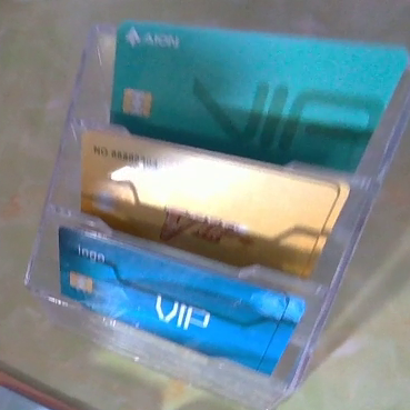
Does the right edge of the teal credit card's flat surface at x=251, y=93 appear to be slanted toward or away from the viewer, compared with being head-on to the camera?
Toward the viewer.
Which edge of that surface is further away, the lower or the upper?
The lower edge.
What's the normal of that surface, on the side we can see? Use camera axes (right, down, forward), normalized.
x=-0.23, y=0.35, z=-0.91
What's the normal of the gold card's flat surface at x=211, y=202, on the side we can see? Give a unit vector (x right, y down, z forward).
x=-0.25, y=0.45, z=-0.86
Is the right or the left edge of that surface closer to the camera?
The right edge.
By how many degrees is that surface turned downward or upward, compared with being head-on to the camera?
28 degrees downward.
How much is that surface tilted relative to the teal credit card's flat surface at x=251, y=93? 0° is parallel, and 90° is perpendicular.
7 degrees.
